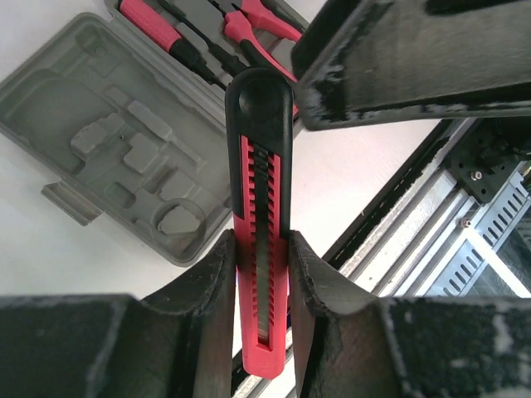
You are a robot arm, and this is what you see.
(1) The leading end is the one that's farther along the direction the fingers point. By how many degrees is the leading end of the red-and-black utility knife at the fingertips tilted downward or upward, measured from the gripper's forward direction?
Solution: 65 deg up
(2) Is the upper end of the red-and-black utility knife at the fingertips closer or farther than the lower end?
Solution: closer
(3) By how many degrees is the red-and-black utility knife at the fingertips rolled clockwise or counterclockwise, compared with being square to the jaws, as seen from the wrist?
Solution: 0 deg
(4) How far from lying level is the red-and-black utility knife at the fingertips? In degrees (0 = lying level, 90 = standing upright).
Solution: 27 deg
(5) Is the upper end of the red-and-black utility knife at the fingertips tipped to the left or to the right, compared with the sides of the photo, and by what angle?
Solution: 1 deg left
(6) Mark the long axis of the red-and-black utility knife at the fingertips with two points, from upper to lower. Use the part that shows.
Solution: (x=259, y=68) and (x=265, y=378)
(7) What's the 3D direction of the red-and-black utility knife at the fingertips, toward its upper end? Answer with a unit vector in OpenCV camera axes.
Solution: [-0.01, -0.90, -0.43]
